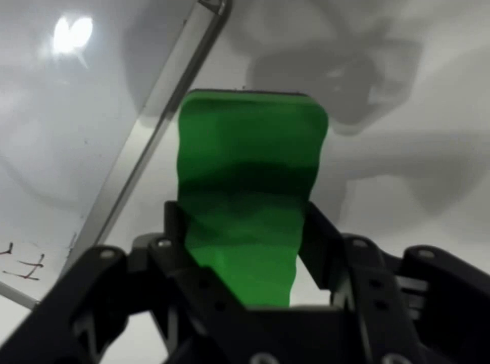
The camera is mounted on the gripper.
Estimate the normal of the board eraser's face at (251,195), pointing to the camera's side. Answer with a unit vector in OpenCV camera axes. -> x=0.09, y=0.35, z=-0.93
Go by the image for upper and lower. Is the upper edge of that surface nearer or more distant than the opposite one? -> nearer
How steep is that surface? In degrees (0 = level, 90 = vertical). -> 8 degrees
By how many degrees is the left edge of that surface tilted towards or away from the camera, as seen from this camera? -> towards by 7 degrees
